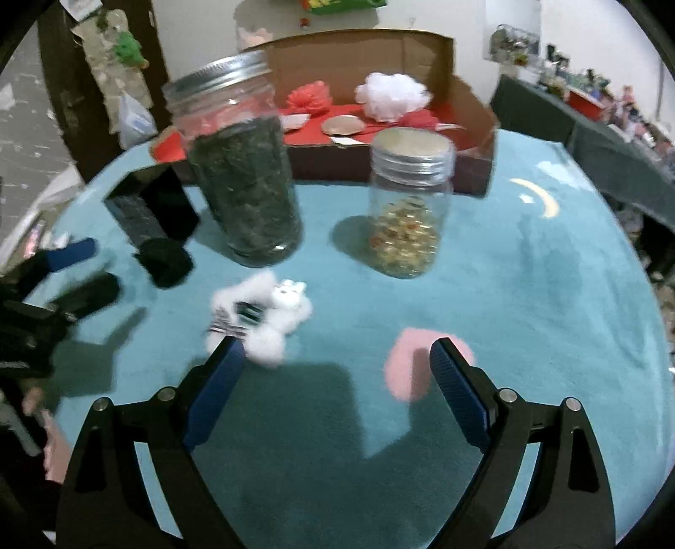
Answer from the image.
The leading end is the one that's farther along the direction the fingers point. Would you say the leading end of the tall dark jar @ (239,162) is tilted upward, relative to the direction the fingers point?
no

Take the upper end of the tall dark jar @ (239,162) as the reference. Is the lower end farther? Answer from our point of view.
yes

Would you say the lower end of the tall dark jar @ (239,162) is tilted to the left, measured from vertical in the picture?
no

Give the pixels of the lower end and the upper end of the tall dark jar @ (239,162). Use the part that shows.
(275,263) and (211,62)

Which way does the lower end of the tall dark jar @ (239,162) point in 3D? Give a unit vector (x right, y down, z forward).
x=0.09, y=0.63, z=0.77

